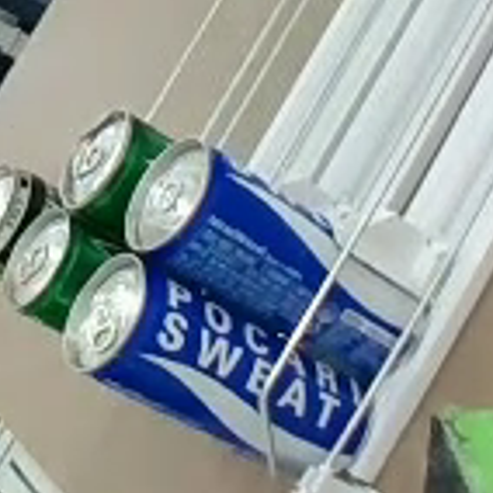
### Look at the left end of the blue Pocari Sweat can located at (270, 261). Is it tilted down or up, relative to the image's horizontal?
up

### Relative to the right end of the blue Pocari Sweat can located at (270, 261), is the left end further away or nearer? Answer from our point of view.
nearer

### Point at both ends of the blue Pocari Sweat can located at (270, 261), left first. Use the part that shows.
(141, 183) and (400, 338)

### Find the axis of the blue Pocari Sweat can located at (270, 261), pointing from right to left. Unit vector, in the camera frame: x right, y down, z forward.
[-0.75, -0.45, -0.49]

